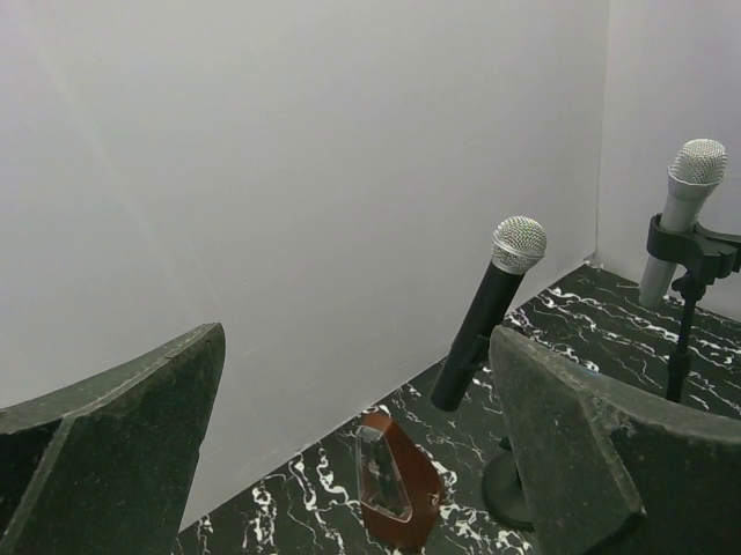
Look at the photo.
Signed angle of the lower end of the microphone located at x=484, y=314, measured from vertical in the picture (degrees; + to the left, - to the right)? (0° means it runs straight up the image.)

25

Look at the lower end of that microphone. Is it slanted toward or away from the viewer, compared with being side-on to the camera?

away

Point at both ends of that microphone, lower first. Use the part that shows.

x=439, y=408 and x=530, y=218

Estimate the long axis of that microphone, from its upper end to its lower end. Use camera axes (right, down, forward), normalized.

x=-0.27, y=0.85, z=0.46

